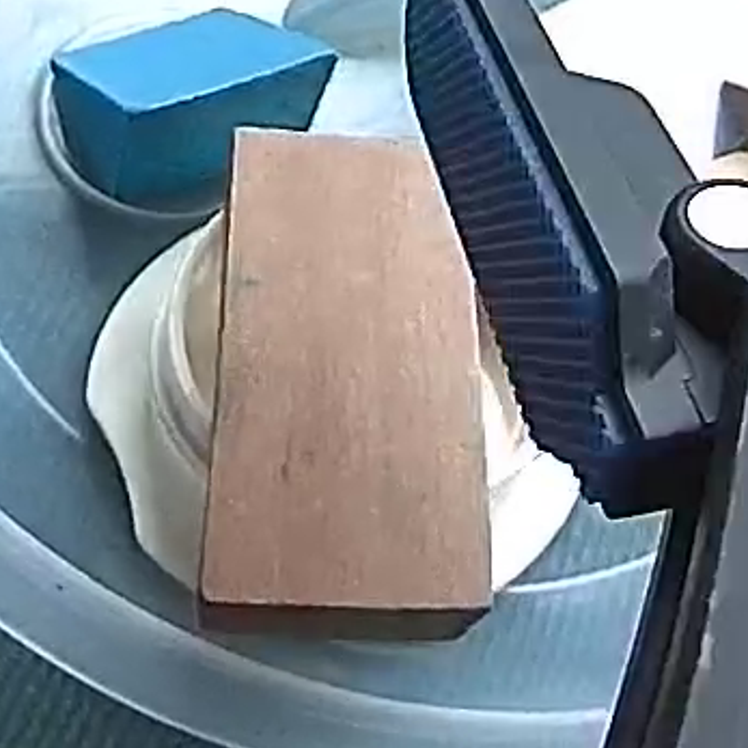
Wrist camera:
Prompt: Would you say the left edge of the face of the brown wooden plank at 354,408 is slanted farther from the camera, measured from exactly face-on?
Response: No.

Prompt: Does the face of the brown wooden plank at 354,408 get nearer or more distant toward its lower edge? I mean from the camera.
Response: Nearer.

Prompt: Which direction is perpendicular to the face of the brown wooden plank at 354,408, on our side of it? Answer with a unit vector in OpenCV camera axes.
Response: [0.23, -0.43, -0.87]

